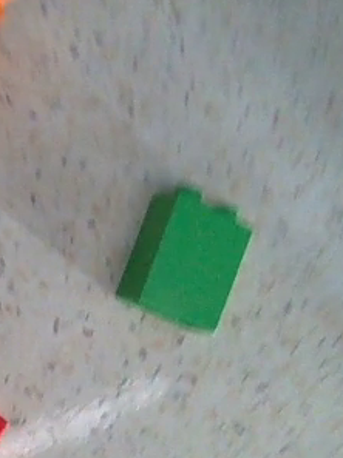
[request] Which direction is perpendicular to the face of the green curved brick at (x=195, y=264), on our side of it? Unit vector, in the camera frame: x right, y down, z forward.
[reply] [0.52, -0.04, -0.85]
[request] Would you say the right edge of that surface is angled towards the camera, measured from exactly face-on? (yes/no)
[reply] No
